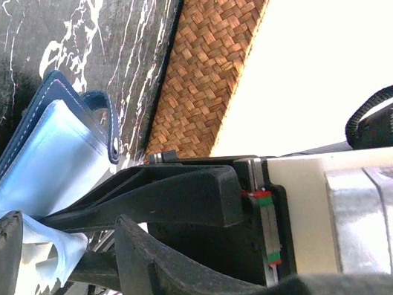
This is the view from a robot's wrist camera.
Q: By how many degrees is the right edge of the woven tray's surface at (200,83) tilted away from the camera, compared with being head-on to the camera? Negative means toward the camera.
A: -8
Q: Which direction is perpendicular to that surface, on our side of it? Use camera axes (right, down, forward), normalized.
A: (-0.15, 0.27, -0.95)
